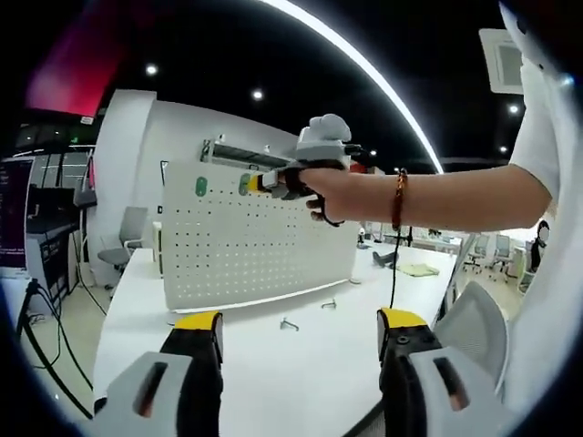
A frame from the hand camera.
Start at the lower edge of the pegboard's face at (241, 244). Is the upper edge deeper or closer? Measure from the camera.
closer
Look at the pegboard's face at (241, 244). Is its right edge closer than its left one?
no
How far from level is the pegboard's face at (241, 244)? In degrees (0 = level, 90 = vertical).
89 degrees
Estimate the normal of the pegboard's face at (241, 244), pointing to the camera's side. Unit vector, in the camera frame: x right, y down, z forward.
[0.60, 0.08, -0.80]
